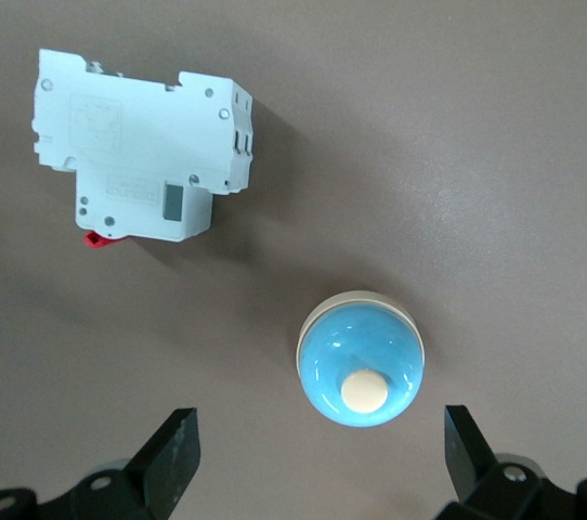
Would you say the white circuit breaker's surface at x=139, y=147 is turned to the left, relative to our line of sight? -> yes
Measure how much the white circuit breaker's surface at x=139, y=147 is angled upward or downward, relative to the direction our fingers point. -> downward by 6 deg
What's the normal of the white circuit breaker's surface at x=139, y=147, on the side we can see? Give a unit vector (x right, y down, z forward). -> (-0.10, 0.21, -0.97)
